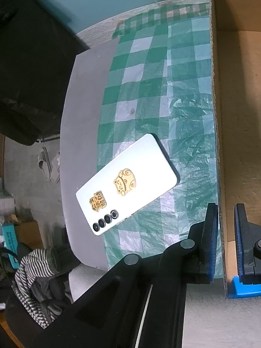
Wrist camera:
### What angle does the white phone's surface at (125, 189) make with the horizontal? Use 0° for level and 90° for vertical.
1°.

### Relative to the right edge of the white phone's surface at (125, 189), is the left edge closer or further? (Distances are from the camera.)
Further.

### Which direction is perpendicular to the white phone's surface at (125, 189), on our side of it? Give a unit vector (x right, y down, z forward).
x=-0.48, y=-0.02, z=-0.88

